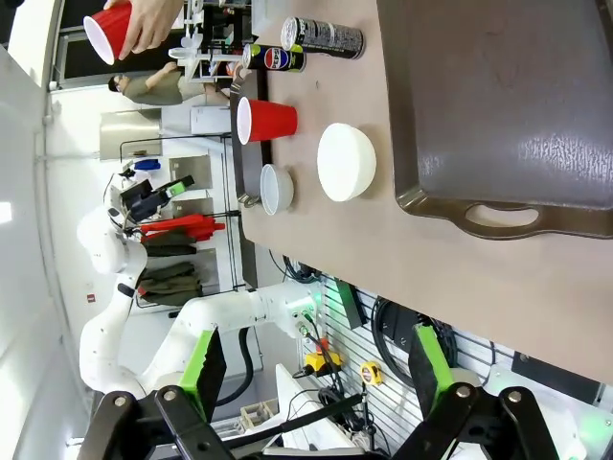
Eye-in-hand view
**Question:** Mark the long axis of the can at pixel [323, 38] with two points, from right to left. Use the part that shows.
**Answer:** [364, 46] and [281, 31]

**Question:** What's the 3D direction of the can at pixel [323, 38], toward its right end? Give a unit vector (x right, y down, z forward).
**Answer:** x=0.89, y=-0.10, z=0.44

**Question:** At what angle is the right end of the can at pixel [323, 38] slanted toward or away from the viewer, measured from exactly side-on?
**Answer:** Away from the viewer by 28 degrees.

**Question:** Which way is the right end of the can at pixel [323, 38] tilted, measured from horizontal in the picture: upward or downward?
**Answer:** Downward.

